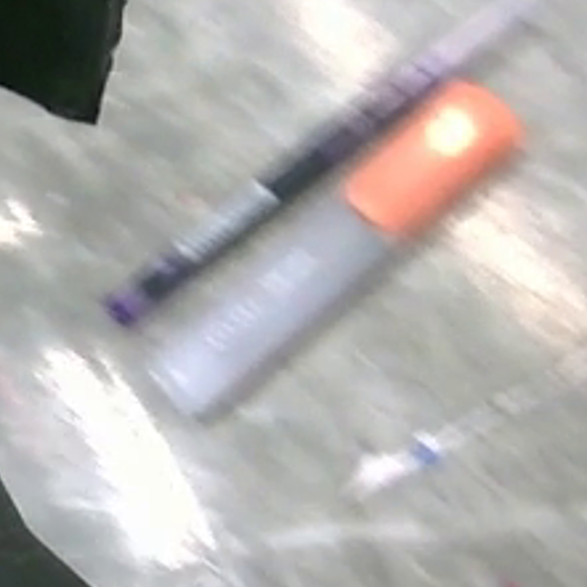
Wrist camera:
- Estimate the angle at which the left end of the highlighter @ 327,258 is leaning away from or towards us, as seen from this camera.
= 2° away from us
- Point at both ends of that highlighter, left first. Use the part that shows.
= 173,400 and 499,100
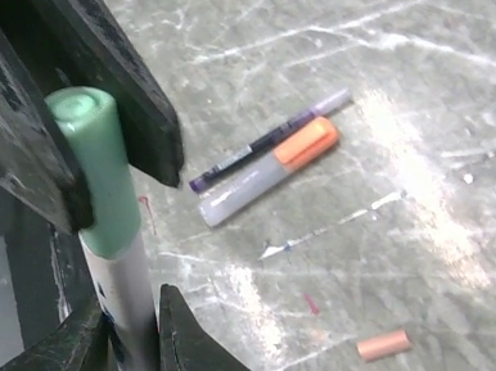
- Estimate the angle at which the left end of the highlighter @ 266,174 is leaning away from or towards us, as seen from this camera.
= 8° away from us
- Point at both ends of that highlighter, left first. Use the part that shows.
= 203,219 and 333,125
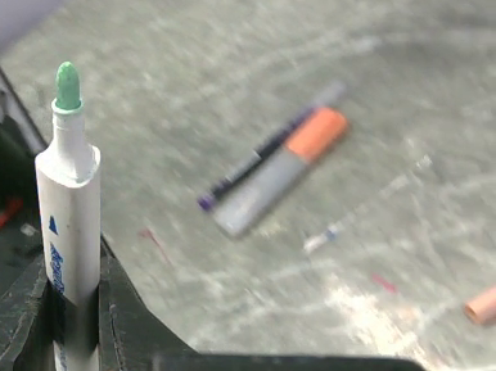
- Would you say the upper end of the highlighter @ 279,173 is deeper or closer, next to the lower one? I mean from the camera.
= Deeper
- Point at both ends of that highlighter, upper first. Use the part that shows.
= 340,113 and 223,229
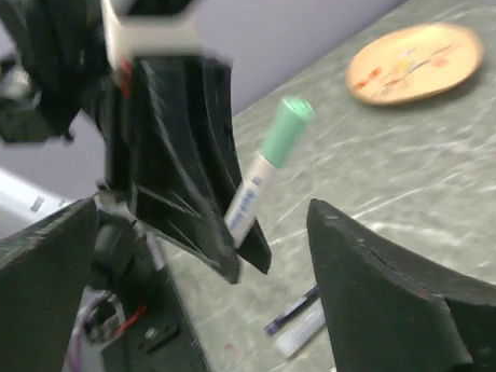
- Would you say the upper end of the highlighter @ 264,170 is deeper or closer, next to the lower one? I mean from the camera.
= Closer
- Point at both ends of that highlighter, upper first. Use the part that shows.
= 305,100 and 224,240
